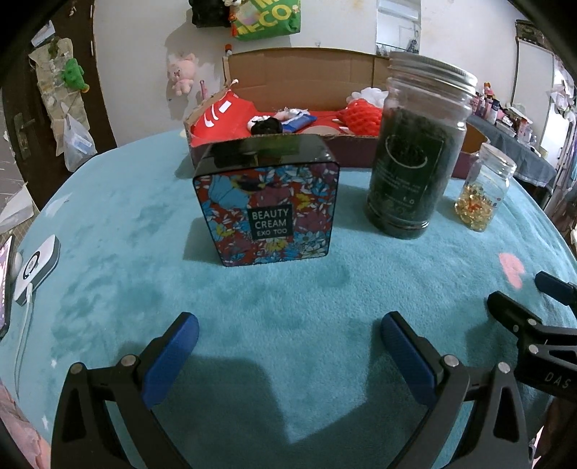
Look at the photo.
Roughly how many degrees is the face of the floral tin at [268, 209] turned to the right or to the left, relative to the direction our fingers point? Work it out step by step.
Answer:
Normal (right, down, forward): x=0.11, y=0.68, z=-0.72
Fingers: x=-0.01, y=-0.19, z=0.98
Result: 8 deg right.
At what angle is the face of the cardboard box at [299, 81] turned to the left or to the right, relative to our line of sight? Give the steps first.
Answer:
Normal (right, down, forward): x=0.05, y=0.70, z=-0.72
Result: 5 deg right.
